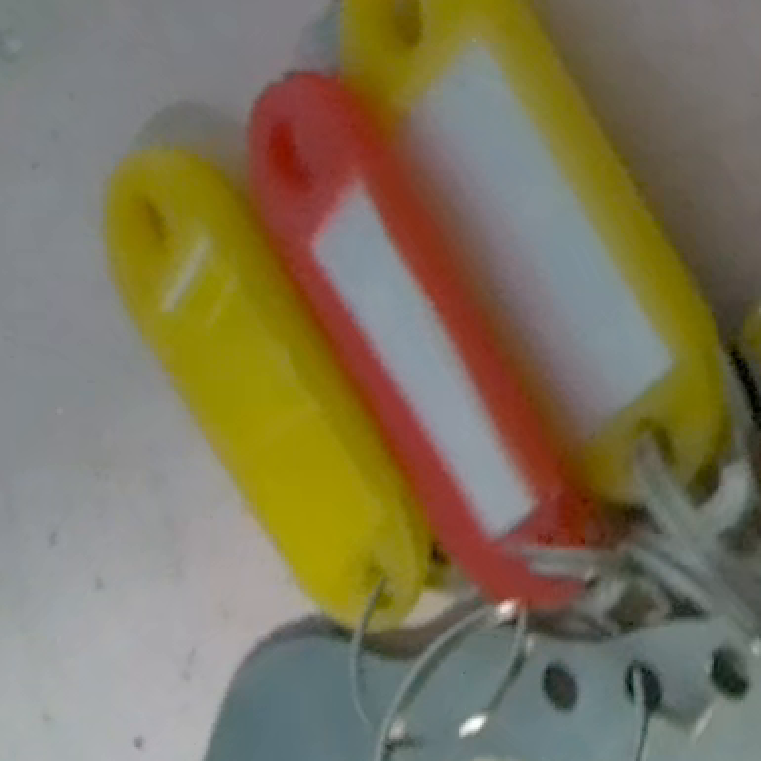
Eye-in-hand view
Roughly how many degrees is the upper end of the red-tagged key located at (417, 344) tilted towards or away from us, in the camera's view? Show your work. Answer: Ends: upper (273, 82); lower (560, 604)
Axis, lower to upper (right, down, forward): x=-0.50, y=-0.86, z=0.08
Result: away by 5°
